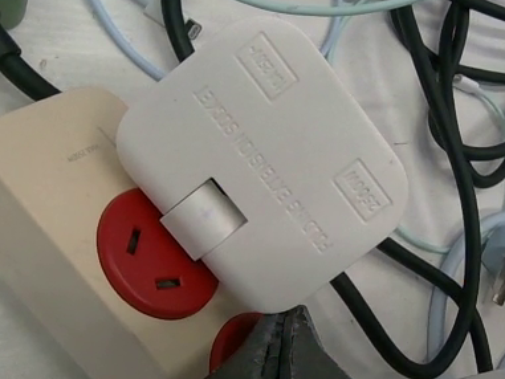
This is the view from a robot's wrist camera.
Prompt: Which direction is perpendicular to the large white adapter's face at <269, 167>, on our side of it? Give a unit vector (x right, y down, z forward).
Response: x=-0.12, y=0.09, z=-0.99

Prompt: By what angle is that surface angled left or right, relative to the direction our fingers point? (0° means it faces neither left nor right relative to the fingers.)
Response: left by 1°

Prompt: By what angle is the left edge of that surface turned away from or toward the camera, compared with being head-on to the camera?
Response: away by 5°

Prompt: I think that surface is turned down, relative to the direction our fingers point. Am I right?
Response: no

